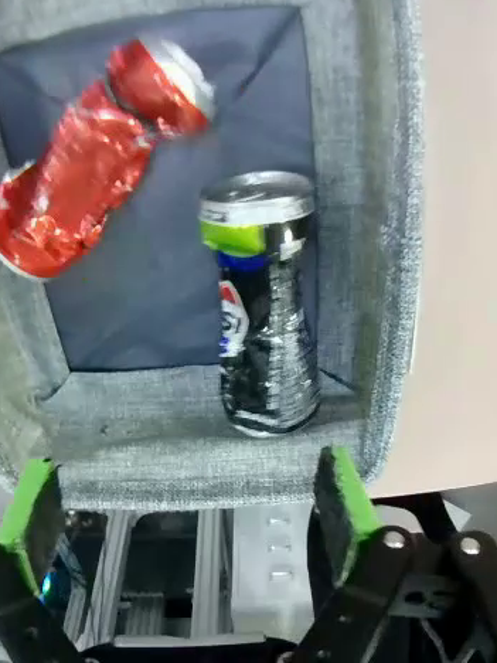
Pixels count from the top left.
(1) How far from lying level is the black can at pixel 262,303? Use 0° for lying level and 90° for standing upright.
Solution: 3°
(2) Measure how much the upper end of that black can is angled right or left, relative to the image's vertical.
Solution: 3° left
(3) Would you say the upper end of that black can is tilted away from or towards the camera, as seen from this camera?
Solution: towards
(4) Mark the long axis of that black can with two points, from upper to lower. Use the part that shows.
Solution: 252,171 and 267,436
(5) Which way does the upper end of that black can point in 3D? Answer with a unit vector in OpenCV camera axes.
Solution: x=-0.06, y=-0.87, z=-0.48
